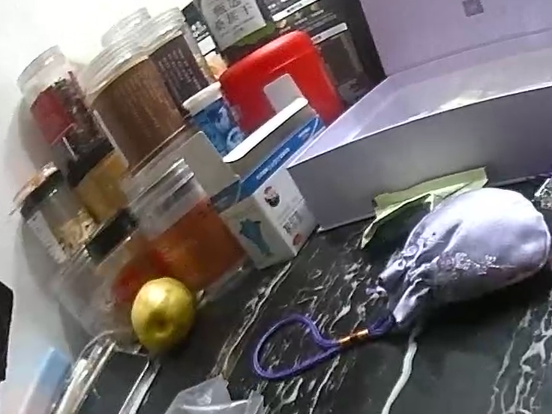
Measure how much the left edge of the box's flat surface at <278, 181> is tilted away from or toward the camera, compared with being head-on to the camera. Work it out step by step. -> Normal (right, down, forward): x=0.66, y=-0.29, z=-0.69
Result: Toward by 45 deg
